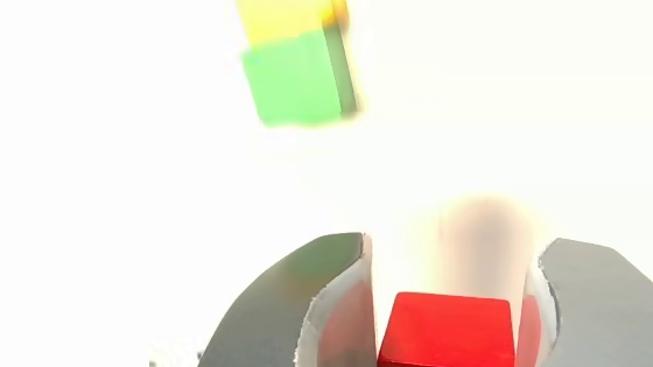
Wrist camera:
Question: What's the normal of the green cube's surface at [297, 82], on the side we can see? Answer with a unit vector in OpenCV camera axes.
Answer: [-0.21, 0.31, -0.93]

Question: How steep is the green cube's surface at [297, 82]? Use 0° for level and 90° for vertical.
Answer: 3 degrees.

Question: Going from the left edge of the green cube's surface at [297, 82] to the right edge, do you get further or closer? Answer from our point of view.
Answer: Closer.

